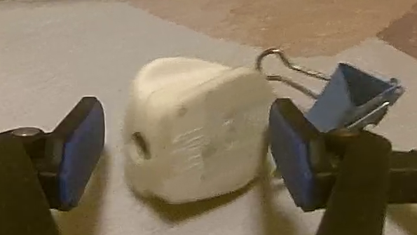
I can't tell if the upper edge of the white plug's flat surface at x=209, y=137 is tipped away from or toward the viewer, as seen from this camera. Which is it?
toward
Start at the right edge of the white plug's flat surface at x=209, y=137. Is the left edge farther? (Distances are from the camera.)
nope
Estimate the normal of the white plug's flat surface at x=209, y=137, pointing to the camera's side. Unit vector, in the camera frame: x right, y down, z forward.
(0.52, 0.44, -0.73)
